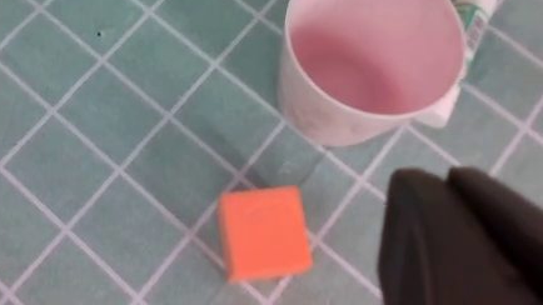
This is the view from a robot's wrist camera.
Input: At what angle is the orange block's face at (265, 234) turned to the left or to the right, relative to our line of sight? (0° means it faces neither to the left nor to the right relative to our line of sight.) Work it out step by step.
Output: Normal (right, down, forward): x=0.17, y=-0.22, z=-0.96
Result: 10° to the right
